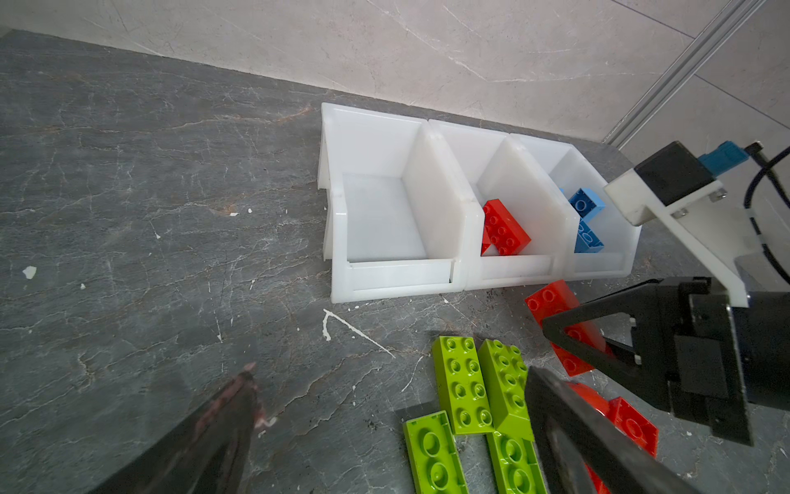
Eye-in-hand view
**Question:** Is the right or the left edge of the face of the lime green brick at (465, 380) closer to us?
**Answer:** Left

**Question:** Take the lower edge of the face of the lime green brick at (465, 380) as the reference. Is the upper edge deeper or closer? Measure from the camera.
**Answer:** Deeper

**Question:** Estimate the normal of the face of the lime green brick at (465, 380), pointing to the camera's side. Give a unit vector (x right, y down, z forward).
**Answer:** [0.25, -0.62, -0.75]

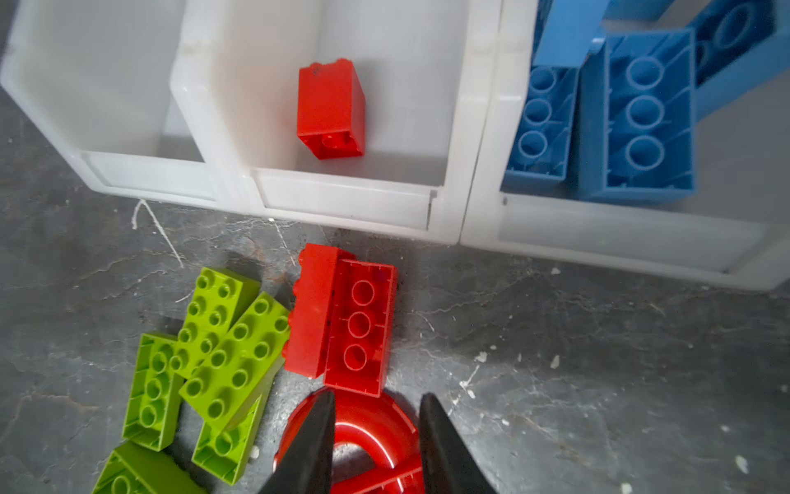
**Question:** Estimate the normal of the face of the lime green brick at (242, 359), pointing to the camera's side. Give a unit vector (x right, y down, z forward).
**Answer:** [0.06, -0.40, -0.91]

